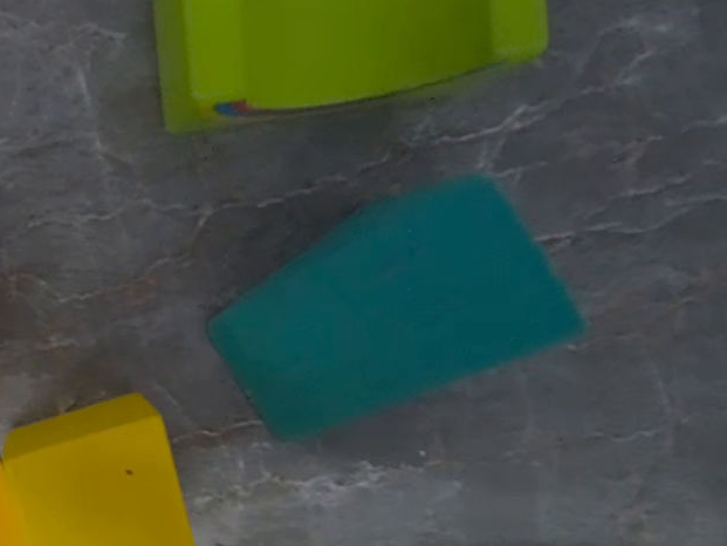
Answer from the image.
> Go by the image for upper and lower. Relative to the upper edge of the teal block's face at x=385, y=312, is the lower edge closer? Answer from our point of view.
no
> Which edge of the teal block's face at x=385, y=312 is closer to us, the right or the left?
the right edge
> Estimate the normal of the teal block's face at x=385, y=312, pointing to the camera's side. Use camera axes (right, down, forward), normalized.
(-0.24, 0.40, -0.88)
